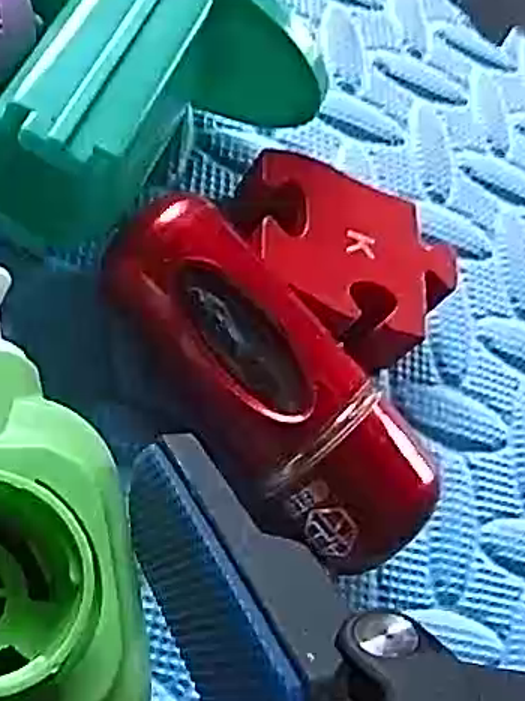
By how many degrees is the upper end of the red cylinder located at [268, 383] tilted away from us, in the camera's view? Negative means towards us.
1

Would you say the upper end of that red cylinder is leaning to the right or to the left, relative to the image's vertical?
Left

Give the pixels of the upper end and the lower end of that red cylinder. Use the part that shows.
[145, 209] and [383, 561]

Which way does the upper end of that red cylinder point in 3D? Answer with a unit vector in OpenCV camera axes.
(-0.58, -0.81, 0.05)

